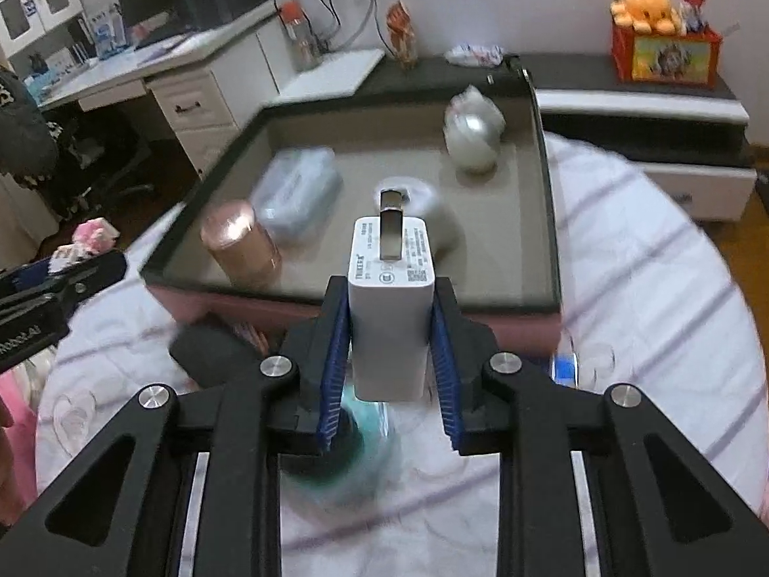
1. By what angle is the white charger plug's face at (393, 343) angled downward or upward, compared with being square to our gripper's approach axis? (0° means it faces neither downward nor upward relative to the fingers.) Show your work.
Normal (right, down, forward): x=-0.01, y=0.62, z=-0.79
Fingers: x=0.00, y=-0.48, z=0.88
Result: 9° down
